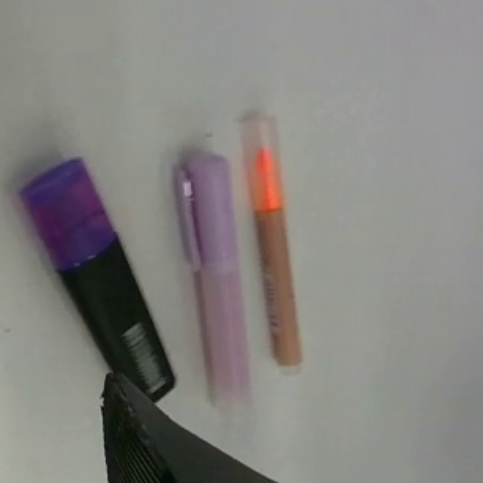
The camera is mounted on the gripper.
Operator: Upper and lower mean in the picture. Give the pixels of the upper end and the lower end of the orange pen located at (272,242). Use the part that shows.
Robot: (256,113) and (288,369)
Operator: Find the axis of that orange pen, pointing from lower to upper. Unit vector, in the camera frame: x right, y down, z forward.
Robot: [-0.14, -0.95, -0.26]
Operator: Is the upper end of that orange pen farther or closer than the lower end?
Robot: closer
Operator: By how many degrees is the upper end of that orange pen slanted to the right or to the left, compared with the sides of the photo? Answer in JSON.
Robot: {"direction": "left", "degrees": 7}
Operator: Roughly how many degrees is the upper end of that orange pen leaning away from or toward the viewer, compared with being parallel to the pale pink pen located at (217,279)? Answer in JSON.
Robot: {"direction": "away", "degrees": 2}
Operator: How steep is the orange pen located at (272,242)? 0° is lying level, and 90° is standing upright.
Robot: 2 deg
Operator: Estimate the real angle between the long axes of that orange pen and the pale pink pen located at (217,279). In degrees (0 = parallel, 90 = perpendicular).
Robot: 2 deg
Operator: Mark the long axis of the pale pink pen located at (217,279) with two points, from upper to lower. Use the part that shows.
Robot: (199,151) and (235,406)
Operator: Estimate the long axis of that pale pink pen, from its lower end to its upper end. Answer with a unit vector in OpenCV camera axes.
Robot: [-0.13, -0.95, -0.30]
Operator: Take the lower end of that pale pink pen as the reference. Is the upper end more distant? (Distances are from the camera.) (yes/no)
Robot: no
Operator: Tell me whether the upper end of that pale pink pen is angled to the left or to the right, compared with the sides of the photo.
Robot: left
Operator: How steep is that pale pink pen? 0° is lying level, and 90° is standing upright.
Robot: 0 deg
